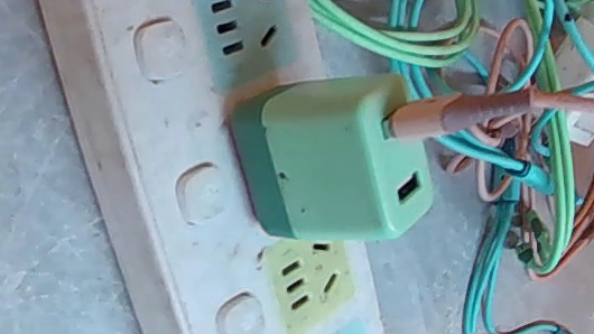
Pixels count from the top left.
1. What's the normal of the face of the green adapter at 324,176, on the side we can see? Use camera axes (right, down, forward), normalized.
[-0.49, 0.41, -0.77]
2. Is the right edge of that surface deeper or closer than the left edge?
Closer.
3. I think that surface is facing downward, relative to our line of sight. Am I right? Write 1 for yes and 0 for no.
1
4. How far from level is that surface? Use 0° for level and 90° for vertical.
77°.
